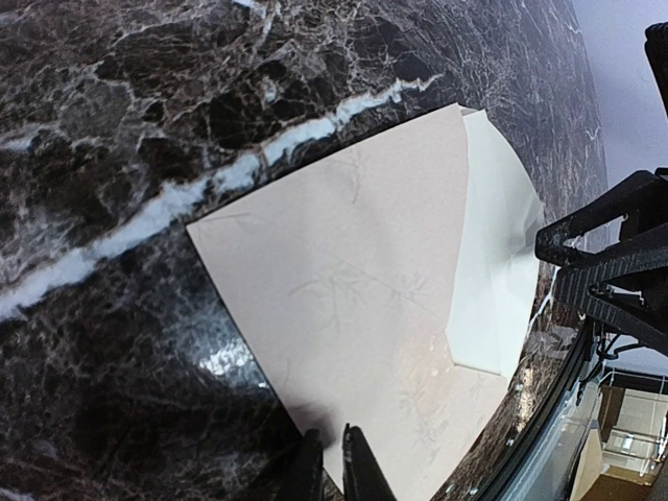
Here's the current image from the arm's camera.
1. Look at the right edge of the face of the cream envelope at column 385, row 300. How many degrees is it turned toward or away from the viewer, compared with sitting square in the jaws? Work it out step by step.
Normal (right, down, forward): x=0.63, y=0.04, z=-0.77
Line between the fingertips: x=1.00, y=-0.02, z=0.01
Result: 39° away from the viewer
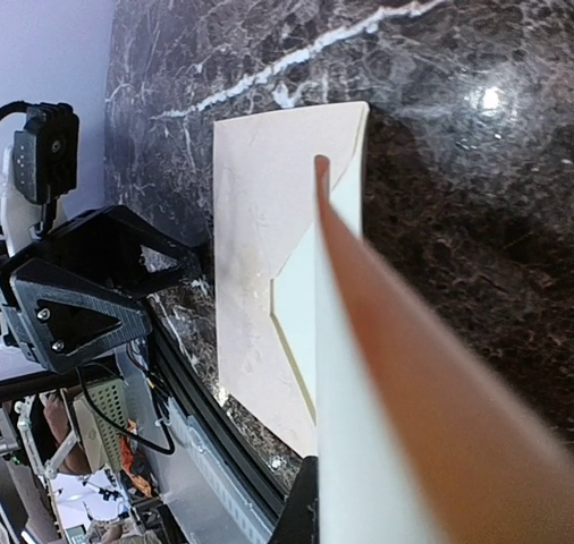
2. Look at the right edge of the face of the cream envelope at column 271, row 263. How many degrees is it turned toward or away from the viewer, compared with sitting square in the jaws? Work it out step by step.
Normal (right, down, forward): x=-0.81, y=0.16, z=-0.56
Line between the fingertips: x=1.00, y=-0.01, z=-0.09
Result: 49° toward the viewer
